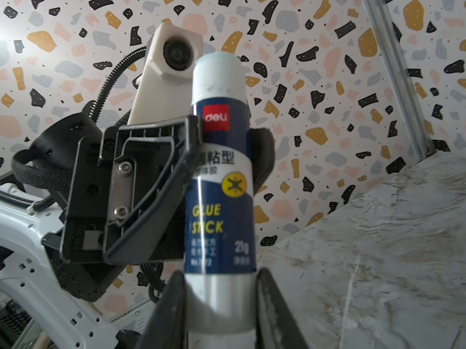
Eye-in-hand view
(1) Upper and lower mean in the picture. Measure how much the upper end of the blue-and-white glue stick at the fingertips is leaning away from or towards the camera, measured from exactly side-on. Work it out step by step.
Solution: Ends: upper [222, 52]; lower [219, 333]
Axis, lower to upper (right, down, forward): x=0.00, y=-0.98, z=0.18
Result: 11 degrees away
